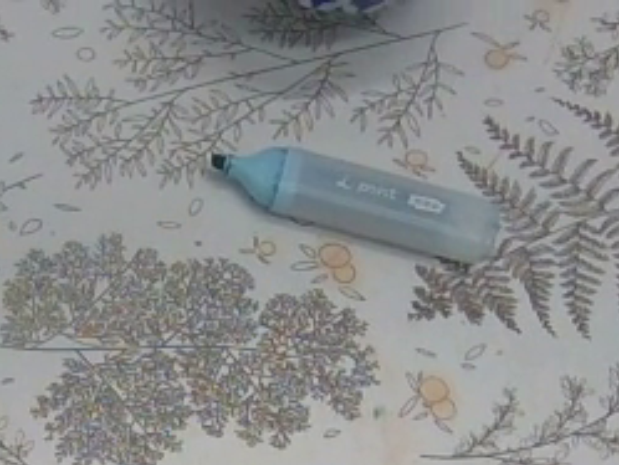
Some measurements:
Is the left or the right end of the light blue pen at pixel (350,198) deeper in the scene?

the right end

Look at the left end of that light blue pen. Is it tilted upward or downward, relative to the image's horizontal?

upward

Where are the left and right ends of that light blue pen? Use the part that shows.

(210,159) and (497,239)

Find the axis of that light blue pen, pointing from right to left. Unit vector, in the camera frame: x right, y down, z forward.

[-0.95, -0.29, -0.13]

